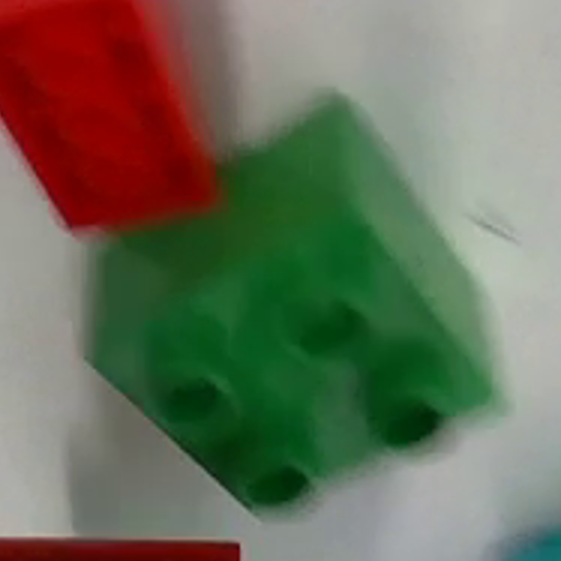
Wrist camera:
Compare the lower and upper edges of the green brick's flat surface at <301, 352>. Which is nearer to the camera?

upper

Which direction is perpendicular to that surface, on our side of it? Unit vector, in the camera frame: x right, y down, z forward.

x=0.10, y=0.54, z=-0.84

